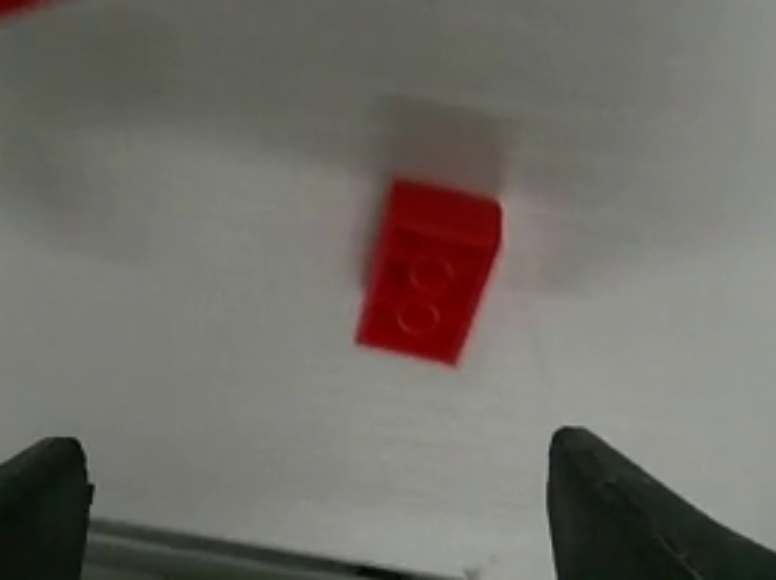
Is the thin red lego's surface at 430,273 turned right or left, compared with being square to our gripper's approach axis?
Left.
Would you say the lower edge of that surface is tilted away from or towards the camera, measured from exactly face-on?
Away from the camera.
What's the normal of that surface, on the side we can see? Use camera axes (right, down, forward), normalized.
(-0.13, 0.55, -0.83)
